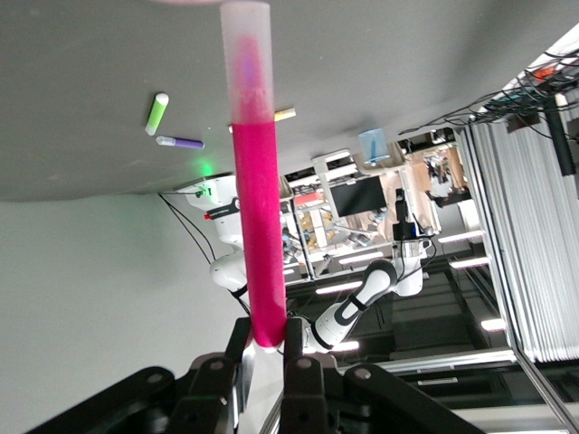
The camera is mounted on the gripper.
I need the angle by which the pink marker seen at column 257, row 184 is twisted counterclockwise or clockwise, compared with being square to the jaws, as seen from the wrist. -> 1 degree counterclockwise
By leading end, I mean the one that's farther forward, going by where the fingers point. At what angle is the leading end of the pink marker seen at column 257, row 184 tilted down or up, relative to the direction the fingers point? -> 70 degrees down
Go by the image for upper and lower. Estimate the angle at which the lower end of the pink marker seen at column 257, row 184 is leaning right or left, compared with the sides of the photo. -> 5 degrees right
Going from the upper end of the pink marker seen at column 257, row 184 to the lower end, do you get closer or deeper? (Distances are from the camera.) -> Deeper
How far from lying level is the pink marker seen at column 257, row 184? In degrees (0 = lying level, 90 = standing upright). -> 64 degrees
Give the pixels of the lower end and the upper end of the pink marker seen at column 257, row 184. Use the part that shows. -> column 271, row 349 and column 242, row 1
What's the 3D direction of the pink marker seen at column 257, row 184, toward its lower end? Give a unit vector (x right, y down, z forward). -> [0.04, 0.91, 0.41]
